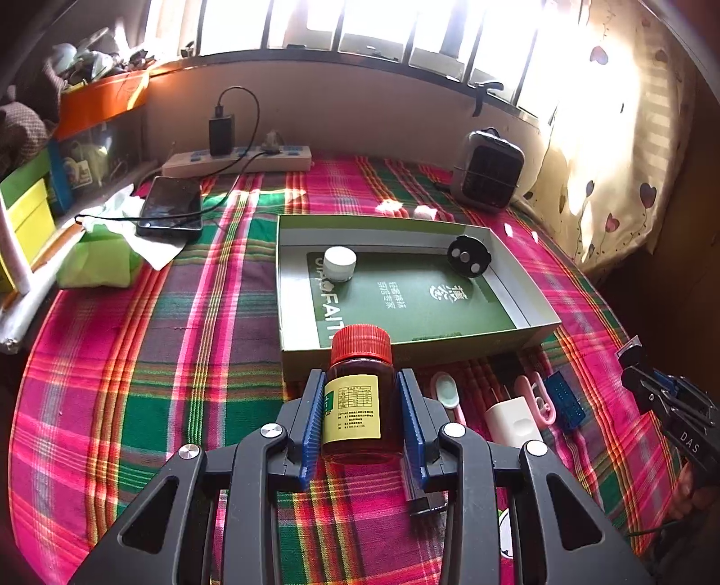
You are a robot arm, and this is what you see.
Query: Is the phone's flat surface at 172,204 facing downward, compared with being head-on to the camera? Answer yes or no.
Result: No.
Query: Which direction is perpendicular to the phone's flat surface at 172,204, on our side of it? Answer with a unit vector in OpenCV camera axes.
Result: x=0.44, y=-0.76, z=-0.49
